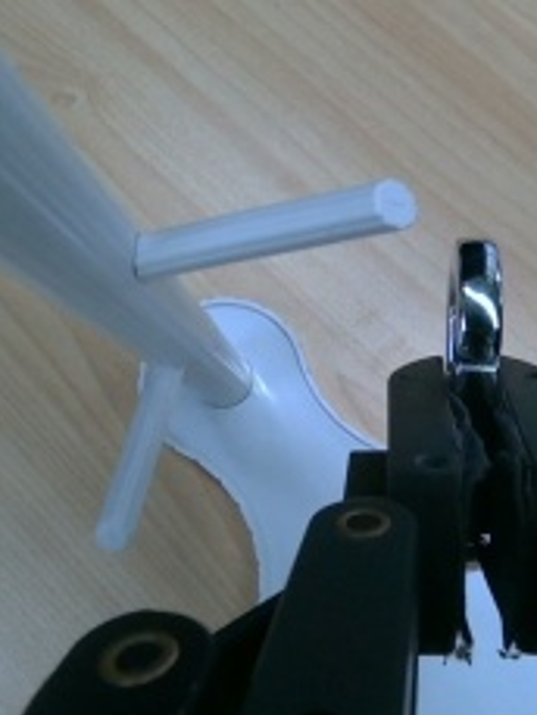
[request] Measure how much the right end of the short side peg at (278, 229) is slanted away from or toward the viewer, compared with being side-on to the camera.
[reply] Toward by 39°.
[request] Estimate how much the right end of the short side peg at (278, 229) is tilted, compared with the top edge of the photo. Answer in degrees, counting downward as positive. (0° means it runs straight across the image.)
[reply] -12
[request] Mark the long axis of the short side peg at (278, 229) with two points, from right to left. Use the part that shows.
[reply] (415, 200) and (133, 260)
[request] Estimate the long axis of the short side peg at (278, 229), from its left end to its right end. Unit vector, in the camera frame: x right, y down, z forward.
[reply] (0.77, -0.08, -0.63)
